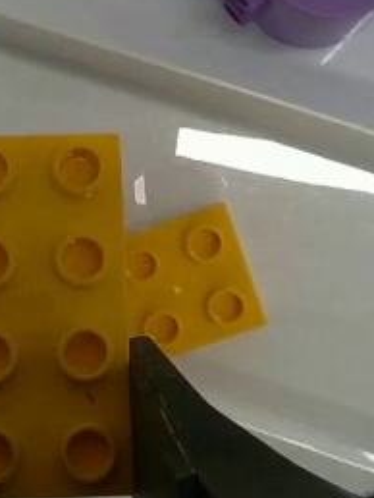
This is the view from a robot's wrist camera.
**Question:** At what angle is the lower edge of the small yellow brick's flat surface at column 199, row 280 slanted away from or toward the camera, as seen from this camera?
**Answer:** Away from the camera by 5°

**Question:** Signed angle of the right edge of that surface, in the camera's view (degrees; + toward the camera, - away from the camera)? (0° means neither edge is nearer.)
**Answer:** -4

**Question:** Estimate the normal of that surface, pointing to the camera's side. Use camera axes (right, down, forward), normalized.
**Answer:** [0.05, 0.05, -1.00]

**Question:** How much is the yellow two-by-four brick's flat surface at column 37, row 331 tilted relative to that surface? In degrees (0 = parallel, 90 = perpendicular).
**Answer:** 15°

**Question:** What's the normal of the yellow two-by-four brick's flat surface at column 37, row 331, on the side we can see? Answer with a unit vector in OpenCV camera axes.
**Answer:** [0.17, -0.18, -0.97]

